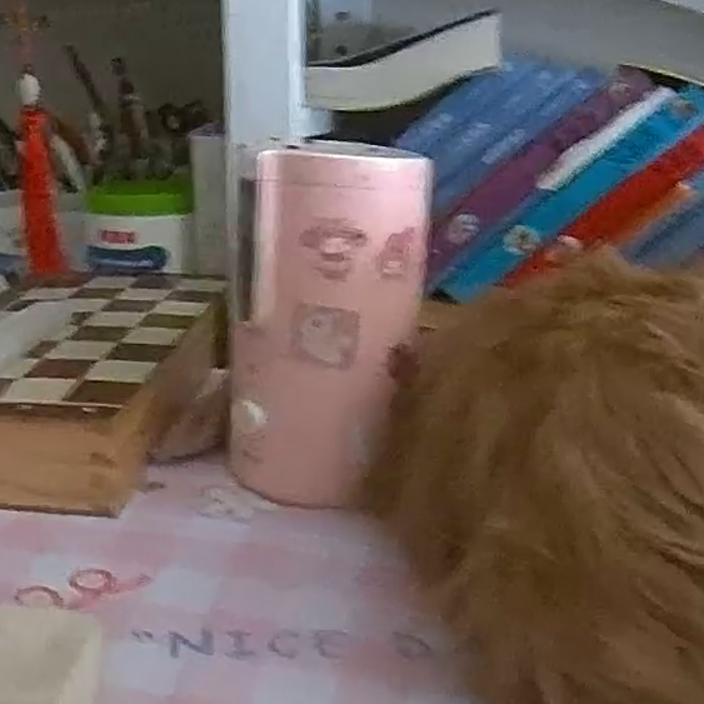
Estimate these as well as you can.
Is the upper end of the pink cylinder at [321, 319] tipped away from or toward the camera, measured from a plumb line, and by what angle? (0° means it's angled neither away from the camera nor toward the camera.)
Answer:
2° away
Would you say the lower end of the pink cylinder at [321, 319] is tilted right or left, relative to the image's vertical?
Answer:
Left
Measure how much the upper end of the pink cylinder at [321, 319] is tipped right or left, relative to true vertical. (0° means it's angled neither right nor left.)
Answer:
8° right
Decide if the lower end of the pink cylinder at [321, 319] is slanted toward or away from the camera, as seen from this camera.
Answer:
Away
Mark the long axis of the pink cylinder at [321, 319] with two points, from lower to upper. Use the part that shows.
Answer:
[281, 501] and [359, 140]
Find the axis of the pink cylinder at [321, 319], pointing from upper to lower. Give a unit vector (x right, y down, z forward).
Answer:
x=-0.23, y=0.94, z=0.26
